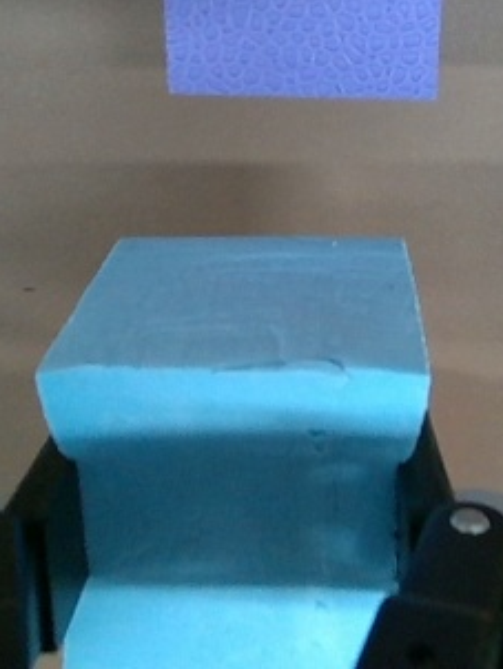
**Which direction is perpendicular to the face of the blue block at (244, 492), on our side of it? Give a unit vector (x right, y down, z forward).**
(-0.11, 0.43, -0.89)

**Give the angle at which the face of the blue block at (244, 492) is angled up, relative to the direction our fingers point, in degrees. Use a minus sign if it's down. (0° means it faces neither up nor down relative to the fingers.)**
-6

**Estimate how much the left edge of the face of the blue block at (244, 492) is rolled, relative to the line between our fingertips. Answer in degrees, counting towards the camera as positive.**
-4

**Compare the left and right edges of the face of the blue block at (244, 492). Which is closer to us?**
The right edge

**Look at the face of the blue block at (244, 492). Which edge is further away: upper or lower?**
The lower edge

